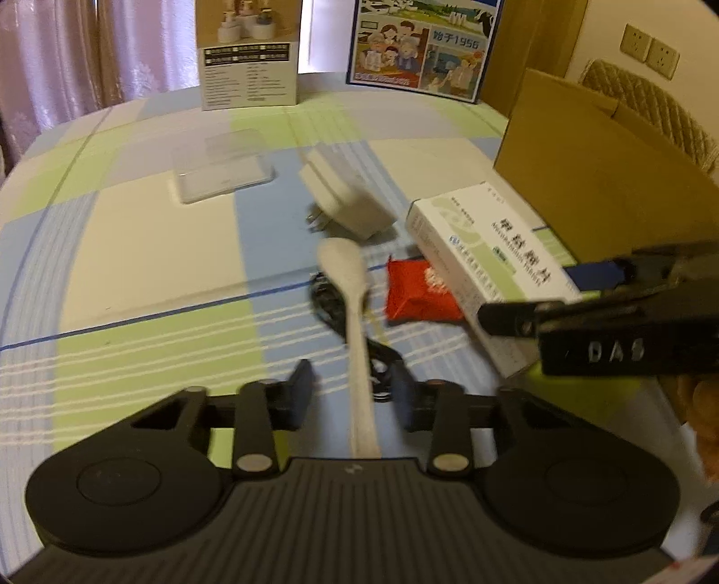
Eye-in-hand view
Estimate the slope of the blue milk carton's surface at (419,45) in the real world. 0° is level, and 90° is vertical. 89 degrees.
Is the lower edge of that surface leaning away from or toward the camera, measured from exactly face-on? Away.
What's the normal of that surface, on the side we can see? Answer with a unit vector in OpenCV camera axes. x=0.00, y=0.79, z=-0.61
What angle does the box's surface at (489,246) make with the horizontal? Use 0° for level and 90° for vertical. 8 degrees.
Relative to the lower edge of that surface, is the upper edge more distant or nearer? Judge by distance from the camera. More distant.
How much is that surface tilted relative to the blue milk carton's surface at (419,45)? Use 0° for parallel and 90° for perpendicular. 81 degrees.
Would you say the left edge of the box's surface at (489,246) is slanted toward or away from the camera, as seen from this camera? Toward.
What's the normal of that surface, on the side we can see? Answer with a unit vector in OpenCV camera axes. x=0.12, y=-0.48, z=-0.87
